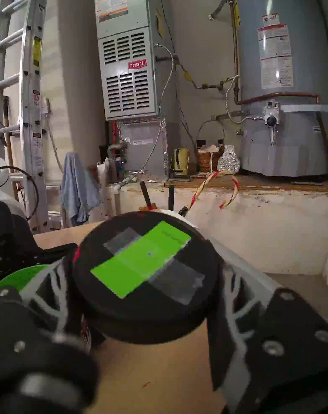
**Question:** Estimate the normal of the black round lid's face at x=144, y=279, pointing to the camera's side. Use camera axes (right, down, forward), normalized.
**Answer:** (0.04, -0.82, -0.57)

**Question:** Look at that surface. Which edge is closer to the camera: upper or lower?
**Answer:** The lower edge.

